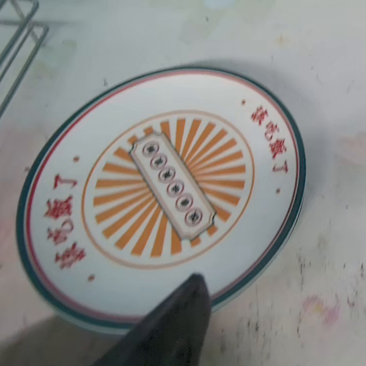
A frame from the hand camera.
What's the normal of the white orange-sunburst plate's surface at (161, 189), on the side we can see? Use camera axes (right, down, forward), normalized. (-0.24, -0.37, -0.90)
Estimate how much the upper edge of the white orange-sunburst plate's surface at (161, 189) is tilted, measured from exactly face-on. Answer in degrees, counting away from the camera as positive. 22
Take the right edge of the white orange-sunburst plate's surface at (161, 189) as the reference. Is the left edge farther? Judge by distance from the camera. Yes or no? Yes.
